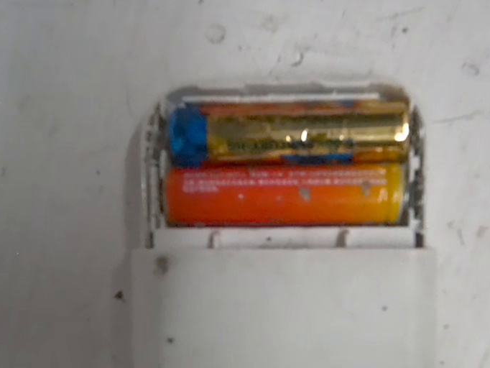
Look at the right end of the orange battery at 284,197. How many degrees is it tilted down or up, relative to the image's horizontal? 0 degrees.
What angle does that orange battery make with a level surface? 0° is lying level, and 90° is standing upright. 4 degrees.
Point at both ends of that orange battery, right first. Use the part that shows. 405,197 and 164,198
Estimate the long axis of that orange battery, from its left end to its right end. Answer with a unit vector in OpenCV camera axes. (0.98, -0.01, -0.17)
